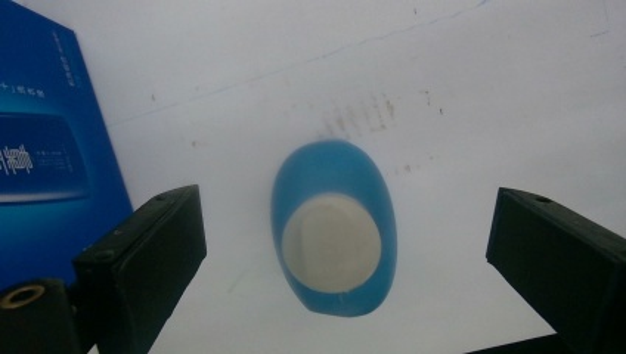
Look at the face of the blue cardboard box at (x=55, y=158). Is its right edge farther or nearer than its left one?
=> farther
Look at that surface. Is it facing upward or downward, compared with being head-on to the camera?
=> upward
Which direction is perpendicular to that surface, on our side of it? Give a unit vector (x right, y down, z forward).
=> (0.96, -0.27, -0.12)
